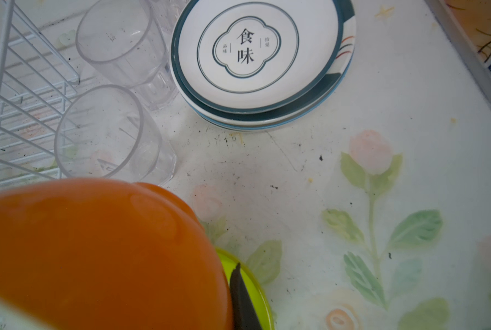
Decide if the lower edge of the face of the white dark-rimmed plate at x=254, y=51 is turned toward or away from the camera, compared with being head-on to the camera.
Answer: Toward.
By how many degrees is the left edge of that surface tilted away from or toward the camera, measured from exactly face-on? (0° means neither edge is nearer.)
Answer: Away by 5°.
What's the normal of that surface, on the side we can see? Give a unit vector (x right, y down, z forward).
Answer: [-0.08, -0.26, -0.96]
